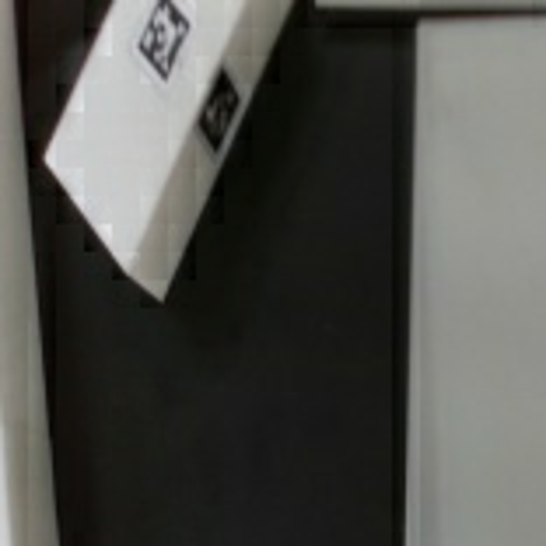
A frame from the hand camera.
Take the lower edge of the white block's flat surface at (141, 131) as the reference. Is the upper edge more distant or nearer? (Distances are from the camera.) More distant
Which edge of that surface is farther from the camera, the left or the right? The left edge
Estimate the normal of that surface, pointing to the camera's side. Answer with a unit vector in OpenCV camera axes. [-0.31, -0.24, -0.92]
